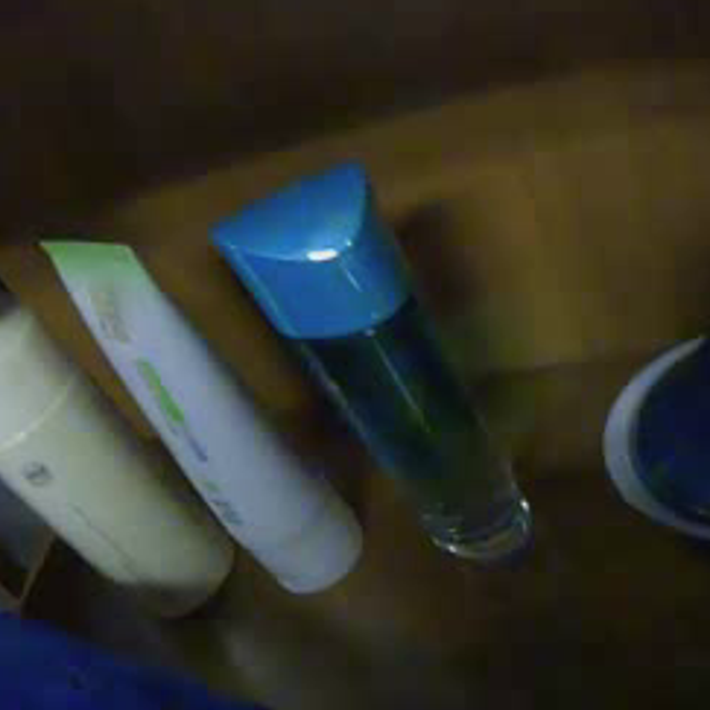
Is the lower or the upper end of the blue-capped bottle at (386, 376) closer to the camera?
upper
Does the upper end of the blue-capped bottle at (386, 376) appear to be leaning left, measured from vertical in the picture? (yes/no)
yes
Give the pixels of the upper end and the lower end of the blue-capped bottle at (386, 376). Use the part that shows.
(273, 192) and (506, 558)
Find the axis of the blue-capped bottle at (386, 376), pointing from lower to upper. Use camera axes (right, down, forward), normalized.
(-0.42, -0.73, -0.54)
